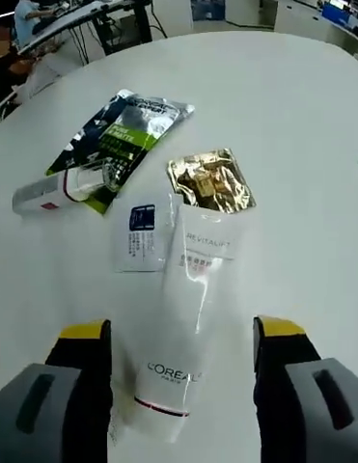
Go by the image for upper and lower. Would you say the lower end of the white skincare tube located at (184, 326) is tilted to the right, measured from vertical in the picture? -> No
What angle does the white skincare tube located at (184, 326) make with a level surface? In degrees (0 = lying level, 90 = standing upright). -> 11°
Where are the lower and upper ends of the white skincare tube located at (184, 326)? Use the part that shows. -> (148, 436) and (215, 211)
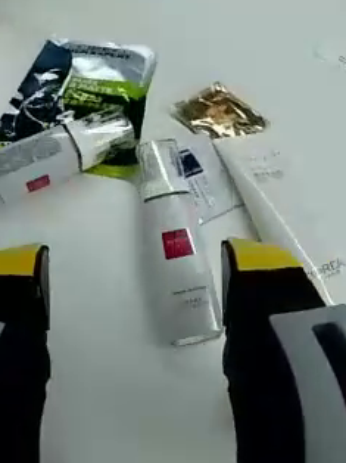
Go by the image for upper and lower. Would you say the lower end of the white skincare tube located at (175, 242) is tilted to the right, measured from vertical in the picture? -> Yes
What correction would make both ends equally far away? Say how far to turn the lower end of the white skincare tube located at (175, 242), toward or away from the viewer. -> Turn it 24° away from the viewer
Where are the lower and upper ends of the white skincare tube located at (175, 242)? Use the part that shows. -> (196, 342) and (153, 140)
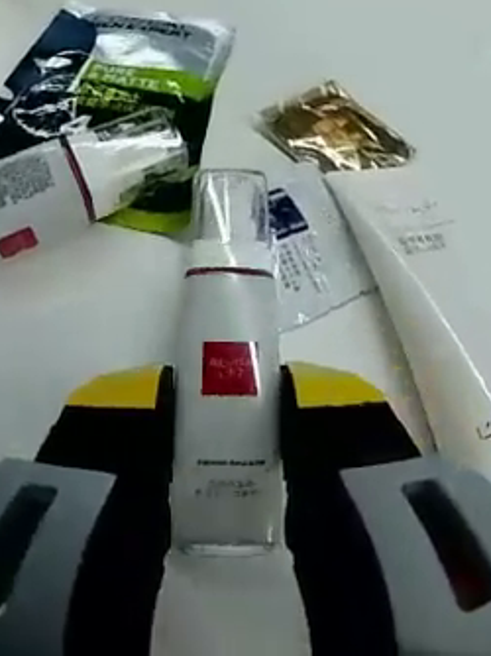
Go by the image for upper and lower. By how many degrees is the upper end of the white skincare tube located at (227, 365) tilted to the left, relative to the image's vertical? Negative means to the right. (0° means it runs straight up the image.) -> -1
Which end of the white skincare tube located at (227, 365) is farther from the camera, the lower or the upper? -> The upper end
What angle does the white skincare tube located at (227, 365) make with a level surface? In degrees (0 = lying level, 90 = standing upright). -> 6°
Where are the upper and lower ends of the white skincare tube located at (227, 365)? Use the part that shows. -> (232, 171) and (223, 553)
